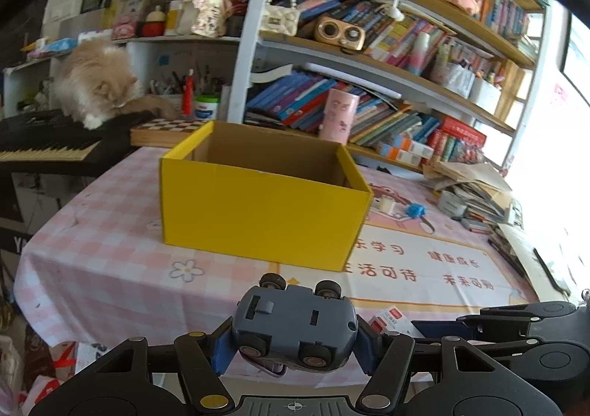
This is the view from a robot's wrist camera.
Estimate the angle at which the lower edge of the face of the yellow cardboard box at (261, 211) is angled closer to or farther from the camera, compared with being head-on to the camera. 30° farther from the camera
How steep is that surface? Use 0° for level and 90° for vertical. 89°
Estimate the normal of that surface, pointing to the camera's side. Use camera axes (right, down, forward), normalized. [0.01, 0.49, -0.87]
